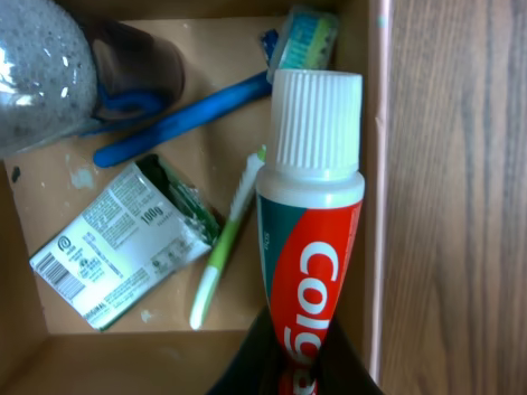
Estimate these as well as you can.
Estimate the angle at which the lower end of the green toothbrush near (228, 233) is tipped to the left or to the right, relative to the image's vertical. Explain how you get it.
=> Ends: lower (191, 328); upper (262, 145)
Result: 21° left
